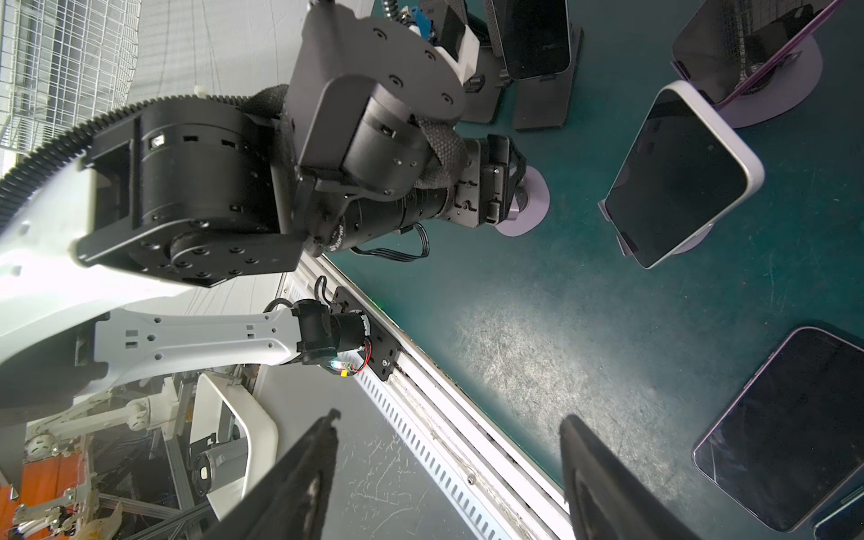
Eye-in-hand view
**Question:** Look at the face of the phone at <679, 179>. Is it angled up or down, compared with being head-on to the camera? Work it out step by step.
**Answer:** Normal (right, down, forward): (-0.90, 0.41, 0.15)
Result: Down

